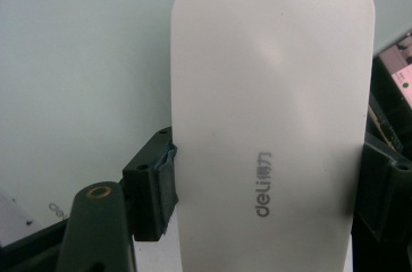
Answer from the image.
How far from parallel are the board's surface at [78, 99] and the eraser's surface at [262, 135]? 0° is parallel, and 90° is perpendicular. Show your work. Normal (right, down, forward): x=-0.17, y=0.27, z=-0.95
Other normal: x=-0.18, y=0.19, z=-0.96
Result: 5 degrees.
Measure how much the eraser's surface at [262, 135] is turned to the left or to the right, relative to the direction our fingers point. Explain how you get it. Normal (right, down, forward): x=-0.18, y=0.19, z=-0.96
Fingers: x=0.13, y=-0.31, z=0.94
Result: Left by 3 degrees.
